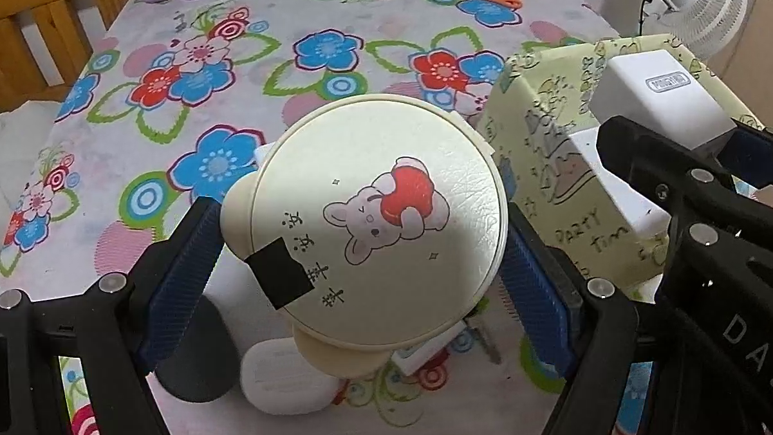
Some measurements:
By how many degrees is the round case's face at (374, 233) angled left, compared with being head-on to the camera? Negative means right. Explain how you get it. Normal (right, down, forward): (-0.10, -0.12, -0.99)
Result: 7
